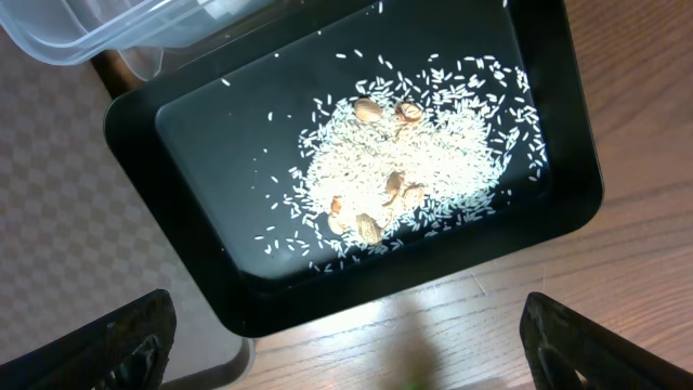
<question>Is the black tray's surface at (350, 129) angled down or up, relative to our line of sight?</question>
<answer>Down.</answer>
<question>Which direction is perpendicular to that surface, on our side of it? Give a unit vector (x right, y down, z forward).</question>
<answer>x=-0.03, y=0.33, z=-0.94</answer>
